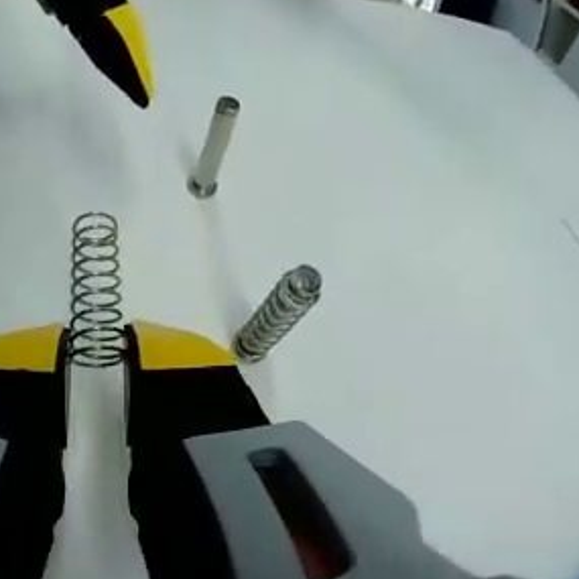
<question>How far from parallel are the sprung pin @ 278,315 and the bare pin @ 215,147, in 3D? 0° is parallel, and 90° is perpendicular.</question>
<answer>3°</answer>
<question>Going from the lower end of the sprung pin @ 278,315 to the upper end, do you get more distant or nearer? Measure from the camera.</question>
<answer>nearer</answer>
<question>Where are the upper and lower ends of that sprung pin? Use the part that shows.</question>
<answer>315,269 and 237,360</answer>
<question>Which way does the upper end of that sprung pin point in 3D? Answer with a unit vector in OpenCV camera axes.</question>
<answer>(0.41, -0.52, -0.75)</answer>
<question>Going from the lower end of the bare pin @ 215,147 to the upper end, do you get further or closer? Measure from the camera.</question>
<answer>closer</answer>
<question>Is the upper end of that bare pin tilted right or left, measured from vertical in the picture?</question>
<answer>right</answer>
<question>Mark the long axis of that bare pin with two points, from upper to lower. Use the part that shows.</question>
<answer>231,96 and 197,197</answer>
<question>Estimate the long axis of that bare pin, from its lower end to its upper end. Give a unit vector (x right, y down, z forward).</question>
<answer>(0.41, -0.48, -0.78)</answer>
